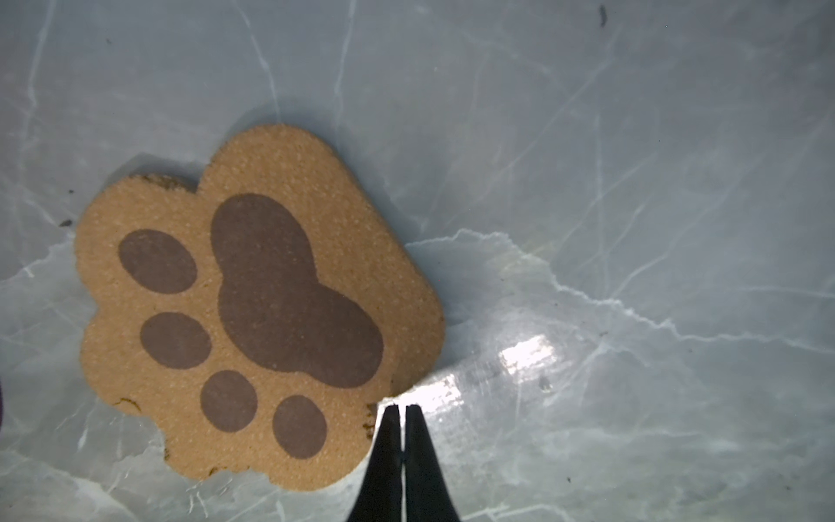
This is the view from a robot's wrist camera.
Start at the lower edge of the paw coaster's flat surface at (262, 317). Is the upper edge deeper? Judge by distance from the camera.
no
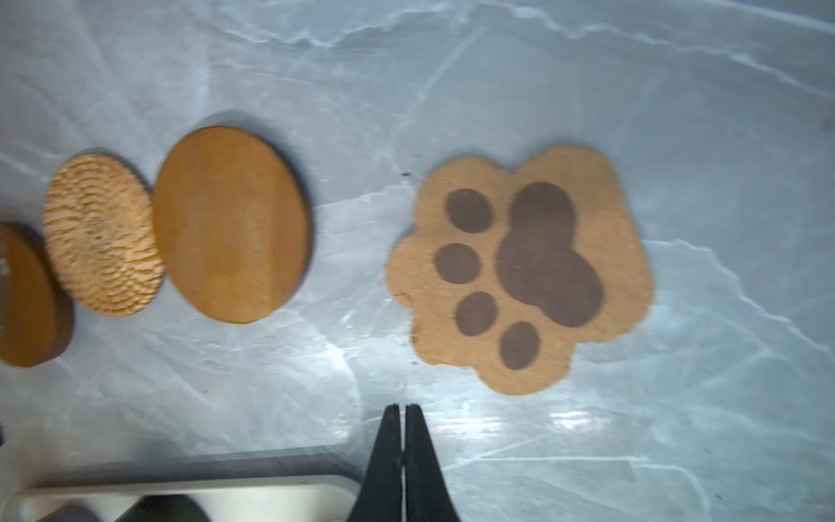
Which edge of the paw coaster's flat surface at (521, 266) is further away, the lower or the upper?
lower
